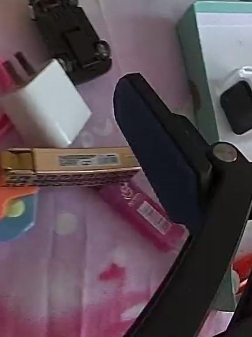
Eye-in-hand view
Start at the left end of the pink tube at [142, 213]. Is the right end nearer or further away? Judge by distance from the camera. Further away.
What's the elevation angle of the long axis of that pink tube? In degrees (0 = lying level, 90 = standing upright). 3 degrees.
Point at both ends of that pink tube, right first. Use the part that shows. [178, 246] and [105, 178]
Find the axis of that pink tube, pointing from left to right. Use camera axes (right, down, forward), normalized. [0.71, 0.69, 0.16]
